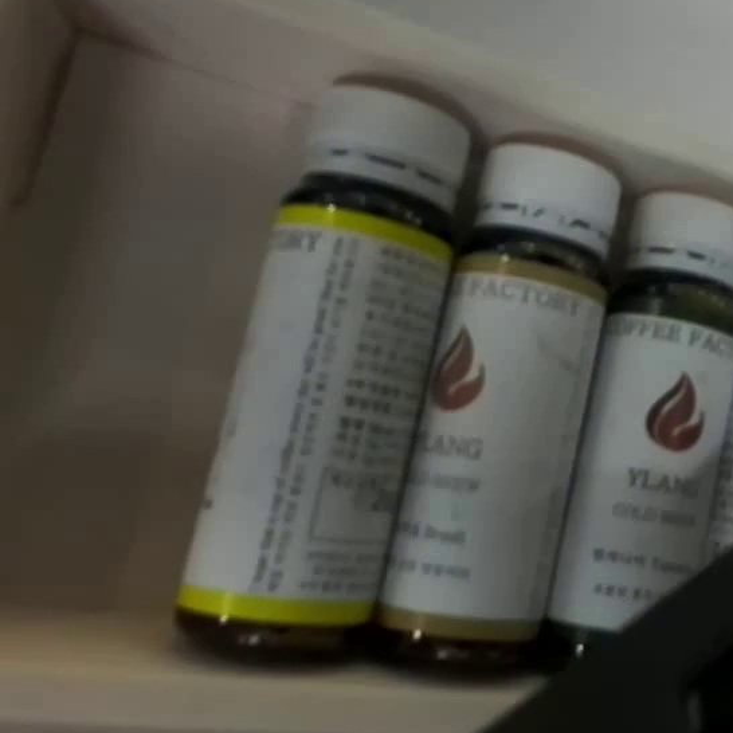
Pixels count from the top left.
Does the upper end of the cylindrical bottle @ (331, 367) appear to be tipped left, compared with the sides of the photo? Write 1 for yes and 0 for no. 0
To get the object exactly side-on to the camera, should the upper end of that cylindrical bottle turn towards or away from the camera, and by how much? Turn it 11° towards the camera.
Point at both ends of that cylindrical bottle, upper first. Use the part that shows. (404, 96) and (251, 656)
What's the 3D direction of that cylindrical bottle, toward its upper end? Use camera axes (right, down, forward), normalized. [0.22, -0.96, 0.19]
